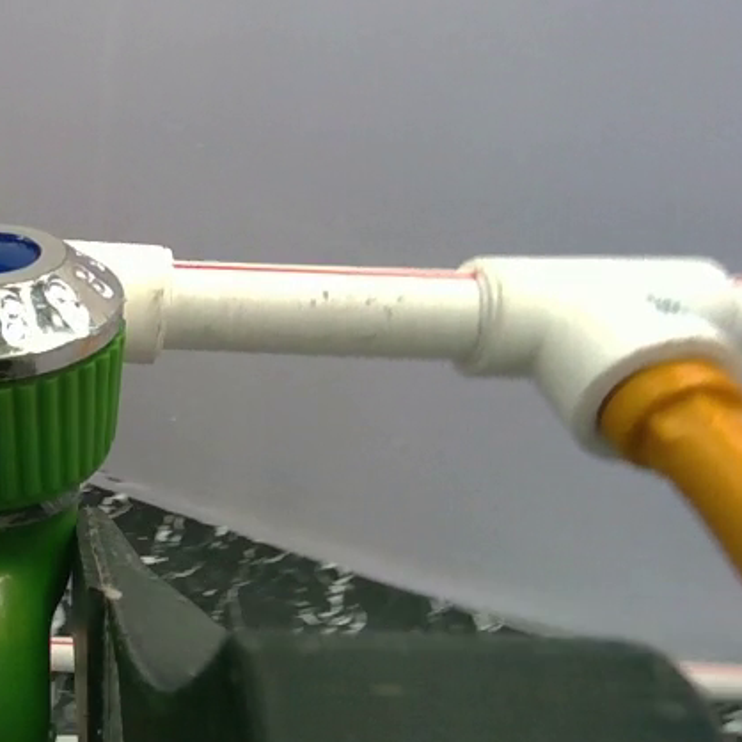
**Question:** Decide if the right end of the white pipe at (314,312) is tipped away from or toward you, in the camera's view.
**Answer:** away

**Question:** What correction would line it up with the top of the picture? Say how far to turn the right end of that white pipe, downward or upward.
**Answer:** turn it 3 degrees up

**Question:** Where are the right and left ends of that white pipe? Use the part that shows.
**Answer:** (479,319) and (166,305)

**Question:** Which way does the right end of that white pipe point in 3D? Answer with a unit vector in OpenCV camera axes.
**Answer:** [0.94, 0.06, 0.34]

